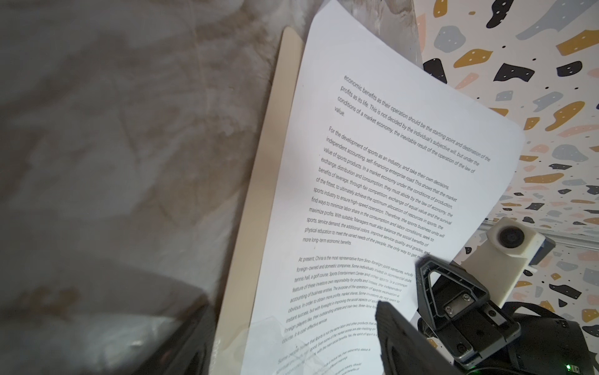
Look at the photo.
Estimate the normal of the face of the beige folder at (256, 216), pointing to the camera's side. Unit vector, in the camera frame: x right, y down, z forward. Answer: (0.74, 0.11, -0.67)
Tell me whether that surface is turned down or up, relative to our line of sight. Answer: down
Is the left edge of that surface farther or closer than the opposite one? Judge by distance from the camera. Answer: closer
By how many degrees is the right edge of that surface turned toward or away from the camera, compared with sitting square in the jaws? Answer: away by 46°
